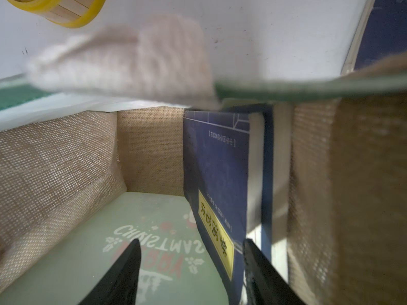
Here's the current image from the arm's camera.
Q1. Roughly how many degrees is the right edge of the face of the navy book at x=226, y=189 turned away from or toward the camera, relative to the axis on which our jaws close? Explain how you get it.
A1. Normal (right, down, forward): (-0.95, 0.09, -0.30)
Line between the fingertips: (1.00, 0.01, 0.06)
Result: toward by 75 deg

